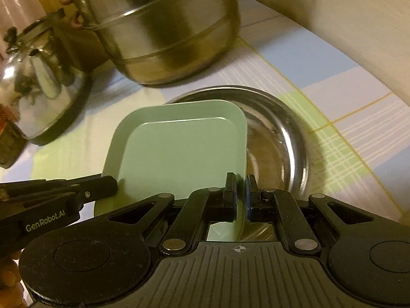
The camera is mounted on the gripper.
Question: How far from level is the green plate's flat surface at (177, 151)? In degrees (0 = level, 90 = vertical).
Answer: 6°

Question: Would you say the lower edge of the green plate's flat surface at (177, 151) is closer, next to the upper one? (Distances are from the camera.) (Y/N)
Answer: Y

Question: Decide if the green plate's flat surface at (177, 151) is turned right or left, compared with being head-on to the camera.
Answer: left

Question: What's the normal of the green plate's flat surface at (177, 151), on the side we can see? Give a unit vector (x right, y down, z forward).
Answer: [-0.32, -0.40, -0.86]

